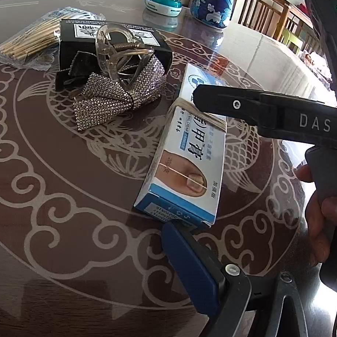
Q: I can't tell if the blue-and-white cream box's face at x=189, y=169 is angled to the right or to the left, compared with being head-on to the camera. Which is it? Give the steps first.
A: Normal (right, down, forward): (0.39, -0.52, -0.76)
Result: Right.
